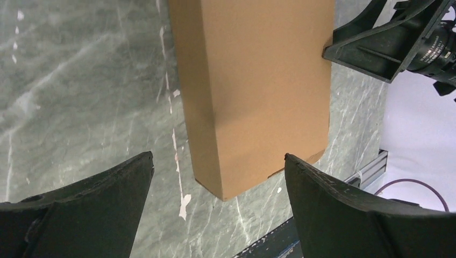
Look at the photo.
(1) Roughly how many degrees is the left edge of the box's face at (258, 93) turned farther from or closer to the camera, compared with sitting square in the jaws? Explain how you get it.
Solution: Normal (right, down, forward): [0.59, 0.20, -0.79]
Line between the fingertips: [1.00, 0.01, 0.00]
Result: 36° closer to the camera
